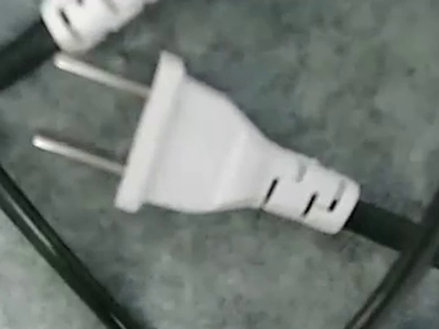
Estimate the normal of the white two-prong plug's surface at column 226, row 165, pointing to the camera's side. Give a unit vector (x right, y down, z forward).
[0.13, 0.22, -0.97]
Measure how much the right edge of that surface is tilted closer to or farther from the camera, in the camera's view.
8 degrees farther
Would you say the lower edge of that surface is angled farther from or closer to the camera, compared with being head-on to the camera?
farther
